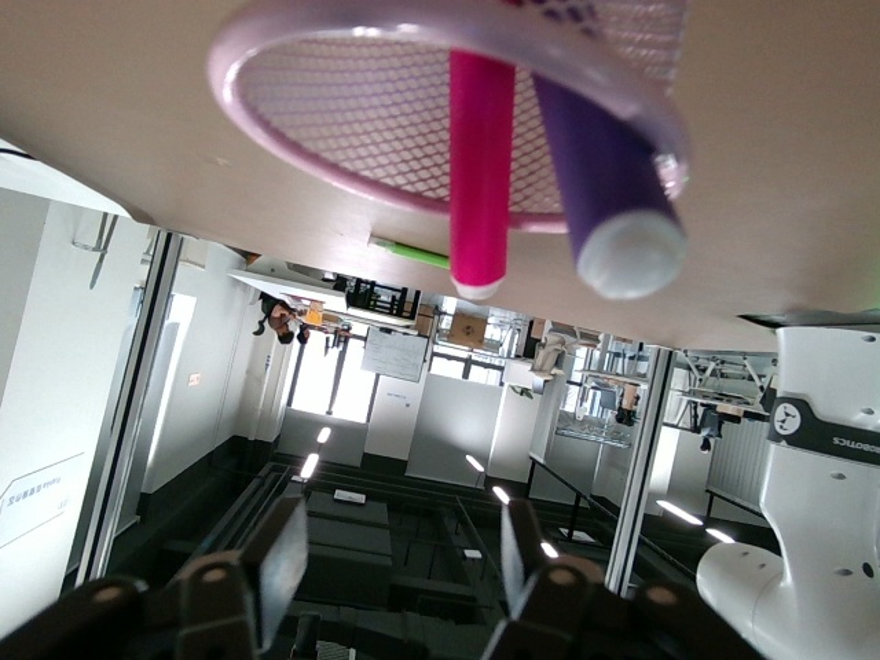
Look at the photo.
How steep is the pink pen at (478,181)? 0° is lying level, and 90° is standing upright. 56 degrees
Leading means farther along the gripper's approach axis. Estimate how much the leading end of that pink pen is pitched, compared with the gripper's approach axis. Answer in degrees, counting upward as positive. -67
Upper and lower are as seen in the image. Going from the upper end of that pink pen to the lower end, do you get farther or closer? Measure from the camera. Farther
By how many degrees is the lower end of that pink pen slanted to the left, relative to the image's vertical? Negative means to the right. 1
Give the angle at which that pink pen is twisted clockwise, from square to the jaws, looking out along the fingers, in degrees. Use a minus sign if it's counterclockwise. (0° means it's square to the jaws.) 0
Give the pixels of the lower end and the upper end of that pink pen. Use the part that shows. (476,298) and (481,51)
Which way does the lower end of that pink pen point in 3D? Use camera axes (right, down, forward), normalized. x=0.01, y=0.87, z=0.48
